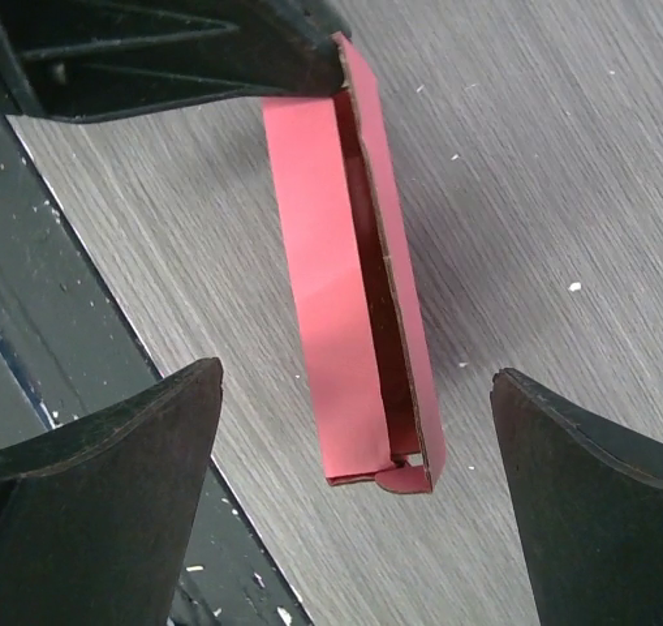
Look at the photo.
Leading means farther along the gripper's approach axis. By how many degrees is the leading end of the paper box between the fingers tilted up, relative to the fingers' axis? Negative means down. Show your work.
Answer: Ends: upper [310, 41]; lower [390, 499]
Axis, lower to upper (right, down, forward): x=-0.18, y=-0.98, z=-0.07
Fingers: x=0.05, y=-0.77, z=0.64
Result: 45
